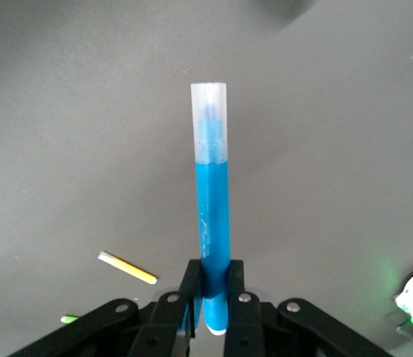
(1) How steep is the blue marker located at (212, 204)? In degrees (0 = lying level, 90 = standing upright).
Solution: 16°.
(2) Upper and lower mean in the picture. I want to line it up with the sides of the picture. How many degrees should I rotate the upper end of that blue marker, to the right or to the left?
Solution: Turn it 3° right.
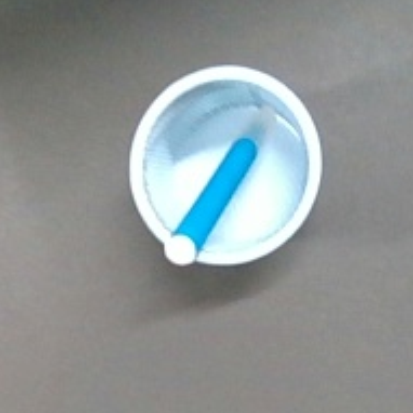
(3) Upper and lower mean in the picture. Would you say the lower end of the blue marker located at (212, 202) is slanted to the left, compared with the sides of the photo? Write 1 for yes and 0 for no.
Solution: 1
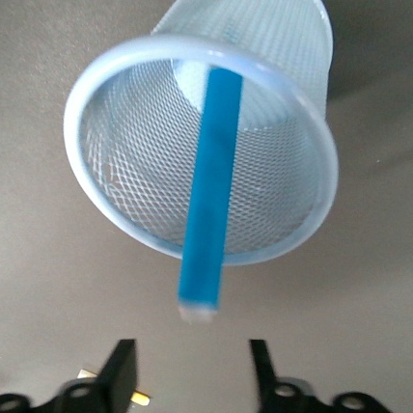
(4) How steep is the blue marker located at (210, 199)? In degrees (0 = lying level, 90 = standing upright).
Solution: 60°.
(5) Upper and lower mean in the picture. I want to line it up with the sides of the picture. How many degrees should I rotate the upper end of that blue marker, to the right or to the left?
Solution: Turn it 7° left.
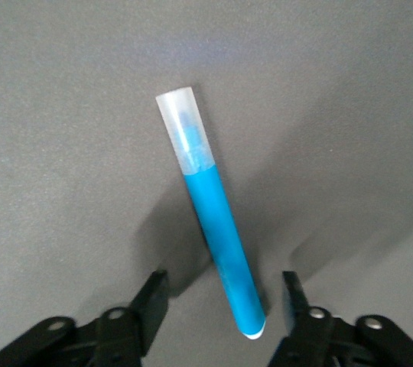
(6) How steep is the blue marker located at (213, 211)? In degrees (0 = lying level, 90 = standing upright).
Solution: 0°.
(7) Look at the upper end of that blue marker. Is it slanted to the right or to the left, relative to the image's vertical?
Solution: Left.
